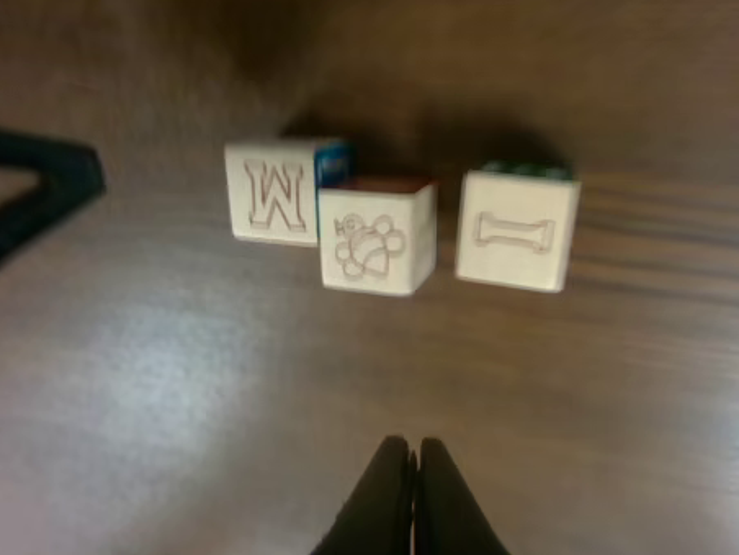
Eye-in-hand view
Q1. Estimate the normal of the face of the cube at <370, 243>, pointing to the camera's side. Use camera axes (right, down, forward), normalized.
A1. (-0.33, 0.33, -0.88)

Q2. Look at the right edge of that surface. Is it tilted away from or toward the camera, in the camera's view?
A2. toward

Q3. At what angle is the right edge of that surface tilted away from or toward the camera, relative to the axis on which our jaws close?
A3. 15° toward

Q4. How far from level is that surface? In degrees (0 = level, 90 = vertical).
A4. 1°

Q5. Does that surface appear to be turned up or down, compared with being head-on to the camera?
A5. down

